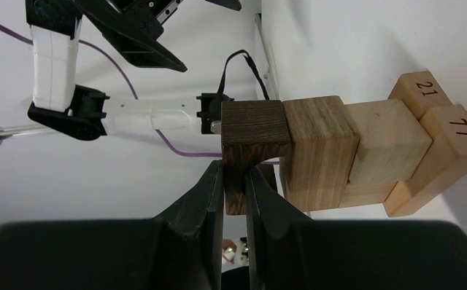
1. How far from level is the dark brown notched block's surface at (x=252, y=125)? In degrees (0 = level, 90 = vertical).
88°.
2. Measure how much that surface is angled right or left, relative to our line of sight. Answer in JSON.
{"direction": "left", "degrees": 1}
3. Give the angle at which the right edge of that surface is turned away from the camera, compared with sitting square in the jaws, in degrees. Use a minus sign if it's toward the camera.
-2
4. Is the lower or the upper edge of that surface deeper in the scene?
The upper edge.
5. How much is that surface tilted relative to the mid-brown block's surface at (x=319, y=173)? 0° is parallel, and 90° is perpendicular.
89°.
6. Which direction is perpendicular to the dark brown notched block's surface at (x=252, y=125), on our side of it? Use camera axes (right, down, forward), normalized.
x=-0.05, y=-0.68, z=-0.73
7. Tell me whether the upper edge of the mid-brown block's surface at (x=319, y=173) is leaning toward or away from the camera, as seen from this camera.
Toward.
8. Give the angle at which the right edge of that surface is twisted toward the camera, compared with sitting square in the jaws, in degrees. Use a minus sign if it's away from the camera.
-5
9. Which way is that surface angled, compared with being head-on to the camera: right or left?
Right.
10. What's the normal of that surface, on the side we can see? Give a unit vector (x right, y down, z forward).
x=0.08, y=0.71, z=-0.70
